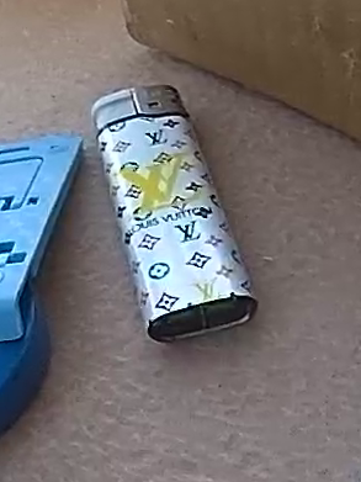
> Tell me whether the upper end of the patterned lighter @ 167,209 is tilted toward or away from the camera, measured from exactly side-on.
away
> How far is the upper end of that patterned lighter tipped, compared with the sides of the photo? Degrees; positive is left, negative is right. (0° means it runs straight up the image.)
16
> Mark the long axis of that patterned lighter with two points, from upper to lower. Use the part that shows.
131,86 and 203,334
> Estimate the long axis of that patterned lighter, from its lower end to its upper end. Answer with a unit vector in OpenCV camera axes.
(-0.20, -0.70, 0.68)
